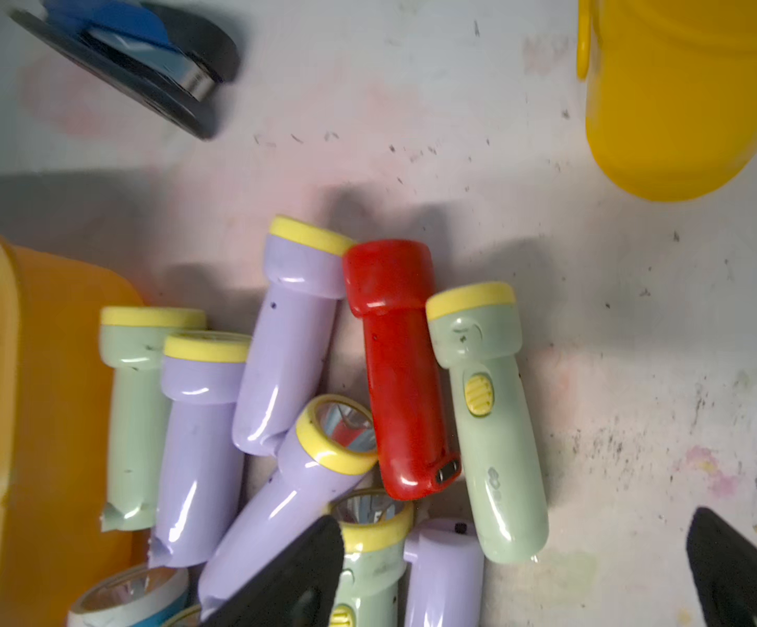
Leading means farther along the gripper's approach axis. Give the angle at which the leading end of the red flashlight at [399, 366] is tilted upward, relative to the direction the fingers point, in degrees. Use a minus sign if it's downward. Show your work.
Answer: Ends: upper [380, 240]; lower [420, 498]
Axis, lower to upper (right, down, forward): (-0.15, -0.98, 0.12)
Fingers: (0.31, -0.42, 0.85)
Result: 61
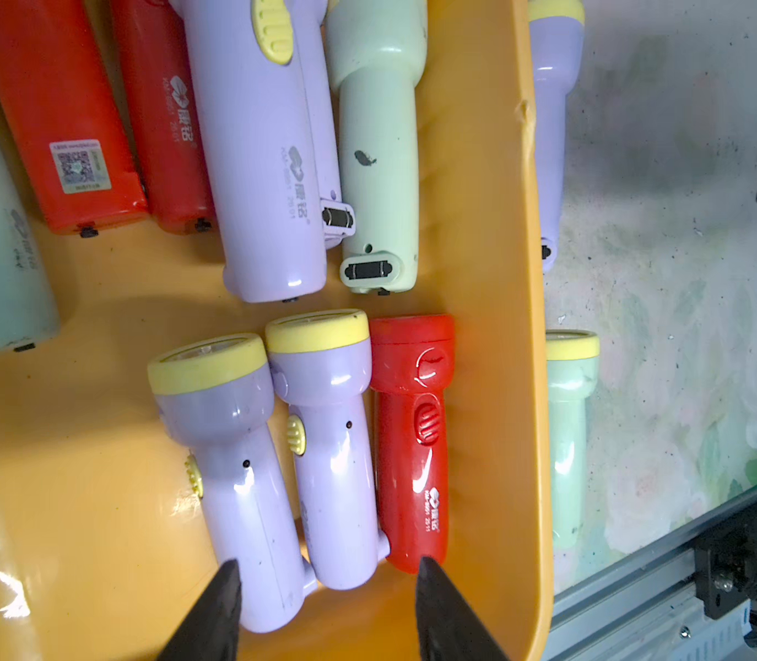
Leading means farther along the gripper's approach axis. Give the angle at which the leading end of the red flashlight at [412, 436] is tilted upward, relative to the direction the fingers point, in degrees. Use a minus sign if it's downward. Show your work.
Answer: Ends: upper [408, 316]; lower [415, 574]
Axis, lower to upper (right, down, forward): (-0.05, -0.99, -0.11)
Fingers: (-0.12, -0.40, 0.91)
Result: 72
